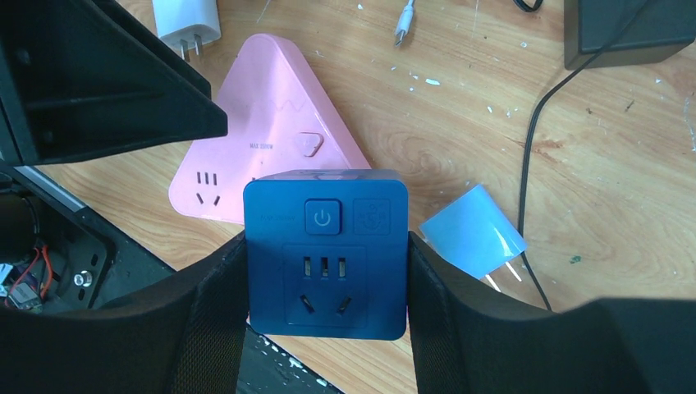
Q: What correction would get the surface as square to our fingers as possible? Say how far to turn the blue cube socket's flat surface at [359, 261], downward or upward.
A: Turn it down by 44 degrees
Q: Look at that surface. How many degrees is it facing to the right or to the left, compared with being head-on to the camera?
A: Left by 3 degrees
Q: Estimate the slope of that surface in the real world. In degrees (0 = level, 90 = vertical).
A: 13 degrees
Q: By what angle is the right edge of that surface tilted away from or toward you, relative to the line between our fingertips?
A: Toward by 5 degrees
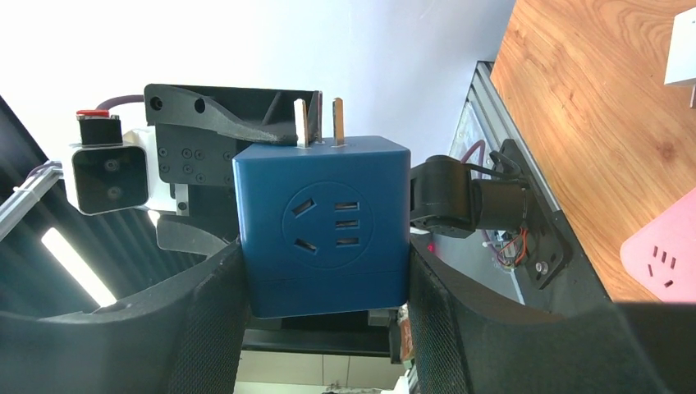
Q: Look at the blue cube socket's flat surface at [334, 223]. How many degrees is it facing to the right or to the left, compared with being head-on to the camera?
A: Right by 3 degrees
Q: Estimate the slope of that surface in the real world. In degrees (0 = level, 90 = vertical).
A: 85 degrees
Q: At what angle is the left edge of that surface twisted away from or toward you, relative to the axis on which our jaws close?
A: Toward by 5 degrees
